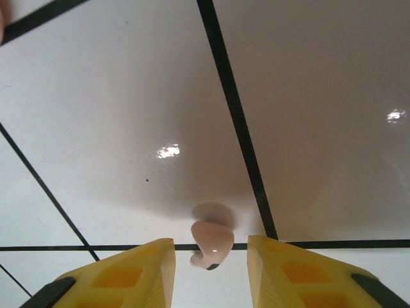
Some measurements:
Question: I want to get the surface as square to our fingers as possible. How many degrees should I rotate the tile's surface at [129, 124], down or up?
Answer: turn it up by 5 deg

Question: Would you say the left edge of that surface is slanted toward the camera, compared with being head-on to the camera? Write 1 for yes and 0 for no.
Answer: 0

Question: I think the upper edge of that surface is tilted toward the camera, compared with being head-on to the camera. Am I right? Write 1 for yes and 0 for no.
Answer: 1

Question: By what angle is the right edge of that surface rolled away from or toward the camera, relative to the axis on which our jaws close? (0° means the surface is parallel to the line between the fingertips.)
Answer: toward by 15 deg

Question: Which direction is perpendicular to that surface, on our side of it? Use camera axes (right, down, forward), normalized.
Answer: x=-0.26, y=0.50, z=-0.82

